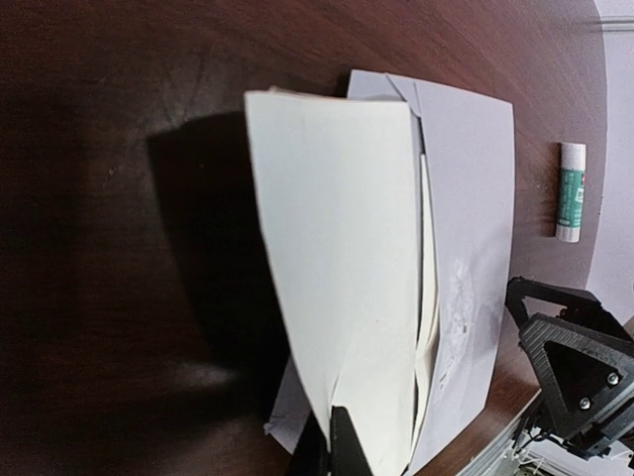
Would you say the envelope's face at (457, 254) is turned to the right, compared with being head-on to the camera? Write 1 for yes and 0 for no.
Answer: 1
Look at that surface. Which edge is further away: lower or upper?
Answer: Lower.
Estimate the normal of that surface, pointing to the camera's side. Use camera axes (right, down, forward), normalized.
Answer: x=0.59, y=0.16, z=-0.79
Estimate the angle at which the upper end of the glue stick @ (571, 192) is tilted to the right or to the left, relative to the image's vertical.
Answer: Right by 4°.
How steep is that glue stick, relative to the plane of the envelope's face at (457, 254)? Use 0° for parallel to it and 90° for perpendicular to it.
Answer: 0°.
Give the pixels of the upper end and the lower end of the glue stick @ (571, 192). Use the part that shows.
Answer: (573, 143) and (566, 242)
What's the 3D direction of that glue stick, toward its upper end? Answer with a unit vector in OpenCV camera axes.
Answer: x=-0.08, y=-0.96, z=-0.26
